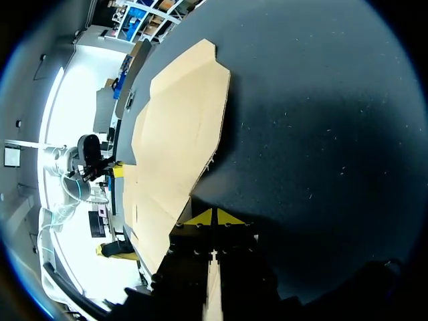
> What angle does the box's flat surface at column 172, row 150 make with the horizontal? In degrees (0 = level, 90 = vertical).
0 deg
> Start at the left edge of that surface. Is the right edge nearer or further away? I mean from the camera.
nearer
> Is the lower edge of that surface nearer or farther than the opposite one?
nearer
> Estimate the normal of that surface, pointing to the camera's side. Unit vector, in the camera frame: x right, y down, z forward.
(-0.70, -0.08, -0.71)
